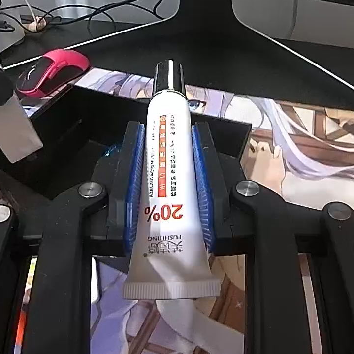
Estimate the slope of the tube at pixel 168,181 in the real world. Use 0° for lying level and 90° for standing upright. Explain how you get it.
Ends: upper 168,60; lower 167,300
Axis, lower to upper (right, down, forward): [-0.01, -0.88, 0.47]
Up: [-0.05, -0.62, -0.78]
Result: 10°
